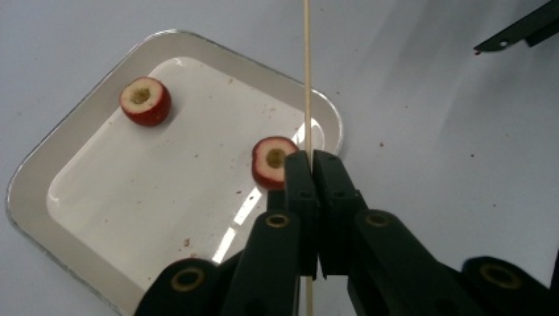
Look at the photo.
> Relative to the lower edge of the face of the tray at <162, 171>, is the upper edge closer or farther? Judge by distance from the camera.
Farther
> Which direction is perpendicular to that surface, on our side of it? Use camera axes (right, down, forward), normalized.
(-0.05, -0.37, -0.93)
